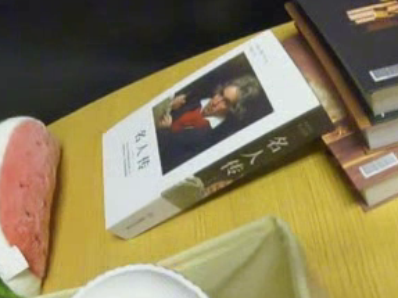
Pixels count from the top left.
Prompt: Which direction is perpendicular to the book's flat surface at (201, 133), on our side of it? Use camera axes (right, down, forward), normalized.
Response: (-0.58, -0.51, -0.63)

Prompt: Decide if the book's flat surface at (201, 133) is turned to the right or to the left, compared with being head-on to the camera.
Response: Left

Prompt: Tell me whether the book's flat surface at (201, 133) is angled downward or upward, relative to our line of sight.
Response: Up

